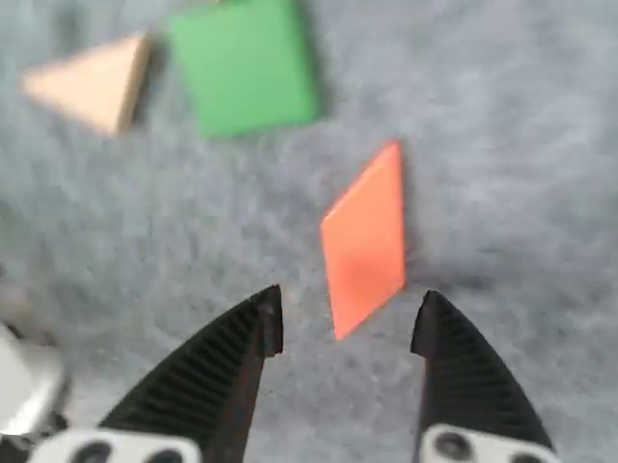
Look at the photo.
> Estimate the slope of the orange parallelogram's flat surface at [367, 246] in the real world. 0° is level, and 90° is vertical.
5 deg
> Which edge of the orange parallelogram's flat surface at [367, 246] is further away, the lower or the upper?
the lower edge
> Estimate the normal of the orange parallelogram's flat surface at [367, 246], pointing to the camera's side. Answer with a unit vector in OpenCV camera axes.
(-0.04, 0.45, -0.89)
